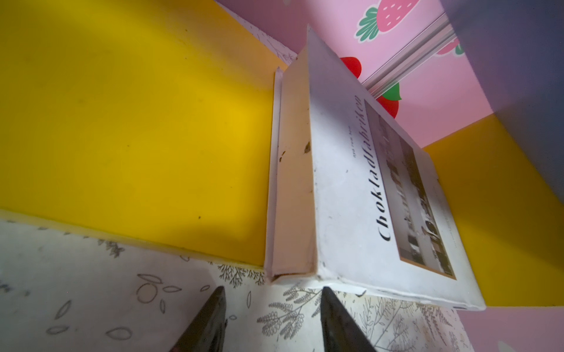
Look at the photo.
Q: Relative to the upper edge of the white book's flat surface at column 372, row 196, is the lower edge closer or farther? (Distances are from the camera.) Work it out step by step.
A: Normal (right, down, forward): (0.62, -0.38, -0.69)
Result: closer
